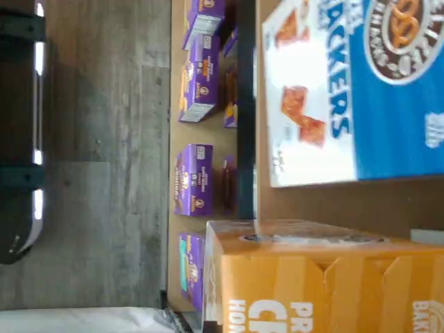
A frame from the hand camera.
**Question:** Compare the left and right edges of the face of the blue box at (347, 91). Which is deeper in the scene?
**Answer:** The left edge

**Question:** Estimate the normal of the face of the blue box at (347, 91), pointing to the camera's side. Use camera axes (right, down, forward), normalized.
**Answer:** x=-0.96, y=0.01, z=-0.26

